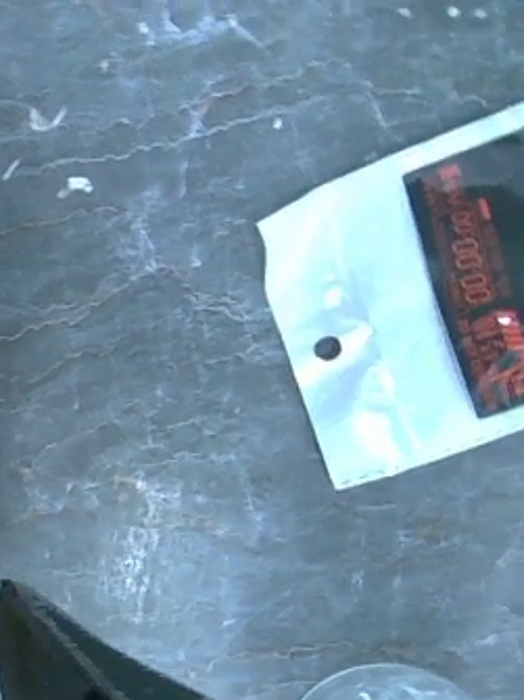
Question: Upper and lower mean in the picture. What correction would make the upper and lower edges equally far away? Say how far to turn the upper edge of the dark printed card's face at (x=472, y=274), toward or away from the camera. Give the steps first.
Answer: Normal (right, down, forward): x=0.28, y=-0.01, z=-0.96
Result: turn it toward the camera by 5 deg

